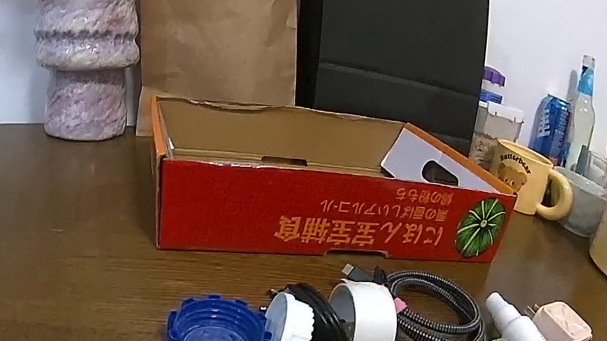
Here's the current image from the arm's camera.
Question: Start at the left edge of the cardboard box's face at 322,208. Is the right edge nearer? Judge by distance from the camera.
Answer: No.

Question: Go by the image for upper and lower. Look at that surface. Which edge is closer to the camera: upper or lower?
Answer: Upper.

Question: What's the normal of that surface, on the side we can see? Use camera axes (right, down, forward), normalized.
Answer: x=0.30, y=0.40, z=-0.87

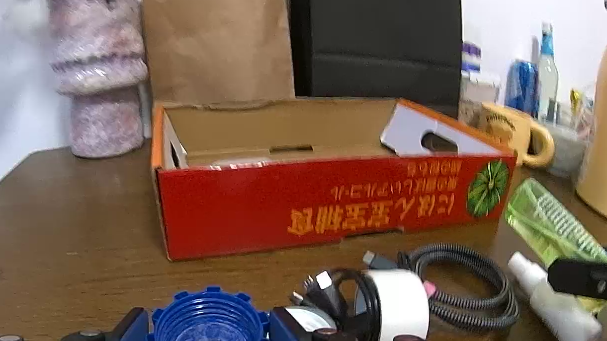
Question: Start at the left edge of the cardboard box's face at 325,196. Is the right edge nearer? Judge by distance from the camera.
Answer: No.

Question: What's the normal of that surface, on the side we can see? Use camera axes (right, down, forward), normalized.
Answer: x=0.33, y=0.41, z=-0.85

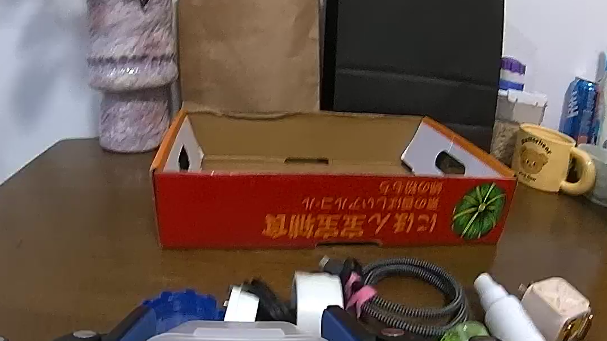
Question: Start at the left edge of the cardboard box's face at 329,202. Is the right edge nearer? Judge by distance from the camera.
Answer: No.

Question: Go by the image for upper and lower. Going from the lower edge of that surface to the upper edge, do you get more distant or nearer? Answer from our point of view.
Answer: Nearer.

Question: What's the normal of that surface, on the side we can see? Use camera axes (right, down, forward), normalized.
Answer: x=0.16, y=0.40, z=-0.90

